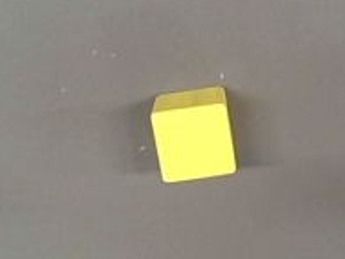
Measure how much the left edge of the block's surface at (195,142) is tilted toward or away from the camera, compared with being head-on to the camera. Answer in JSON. {"direction": "none", "degrees": 0}
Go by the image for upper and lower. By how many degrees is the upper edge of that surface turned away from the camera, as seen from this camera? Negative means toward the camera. -18
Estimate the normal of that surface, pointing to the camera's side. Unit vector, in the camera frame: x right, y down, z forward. (-0.03, 0.29, -0.96)
